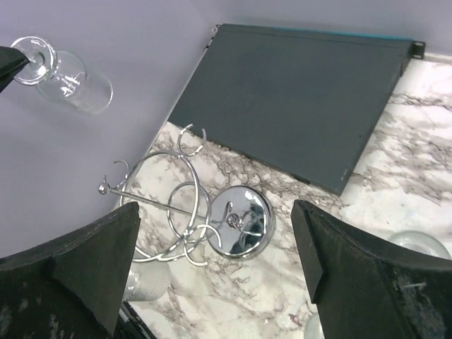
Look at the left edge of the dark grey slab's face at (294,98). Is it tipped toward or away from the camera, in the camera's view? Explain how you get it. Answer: Normal (right, down, forward): [-0.49, -0.32, -0.81]
Result: Away from the camera.
